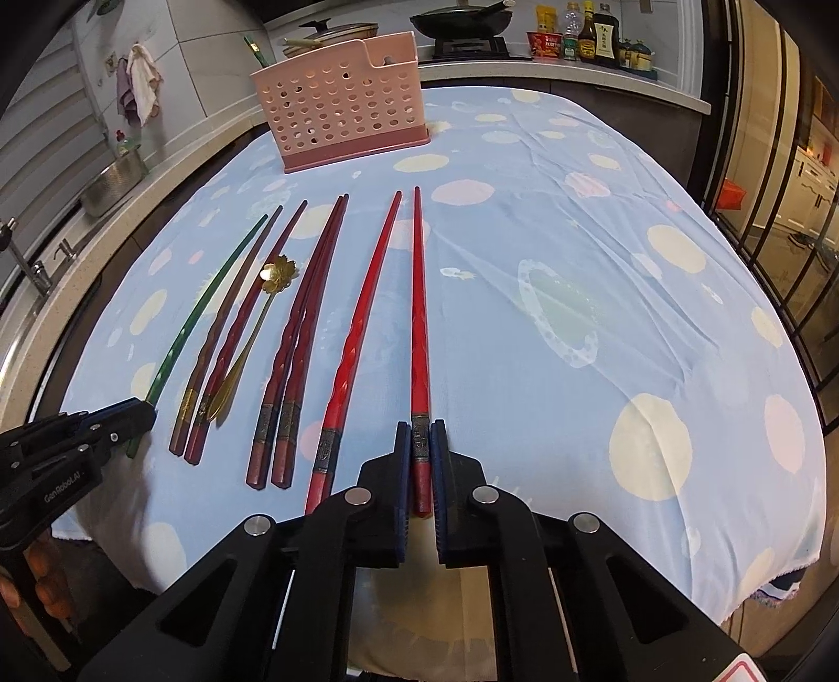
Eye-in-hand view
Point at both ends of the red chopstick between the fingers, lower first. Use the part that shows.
(423, 517) and (417, 186)
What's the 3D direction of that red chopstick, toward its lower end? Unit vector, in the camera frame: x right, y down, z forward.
x=0.01, y=0.78, z=-0.62
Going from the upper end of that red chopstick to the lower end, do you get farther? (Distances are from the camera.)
no
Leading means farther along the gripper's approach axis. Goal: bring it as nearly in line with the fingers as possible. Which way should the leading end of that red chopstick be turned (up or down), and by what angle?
turn it 39° down
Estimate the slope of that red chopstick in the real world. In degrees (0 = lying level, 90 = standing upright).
2°
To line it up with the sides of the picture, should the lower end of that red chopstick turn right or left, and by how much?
turn it 1° left
